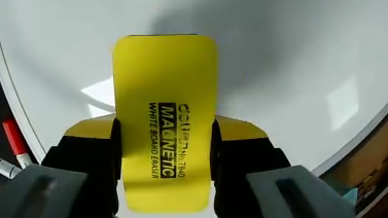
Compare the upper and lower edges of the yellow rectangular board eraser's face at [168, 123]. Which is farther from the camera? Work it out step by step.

Normal (right, down, forward): [0.15, 0.27, -0.95]
Result: lower

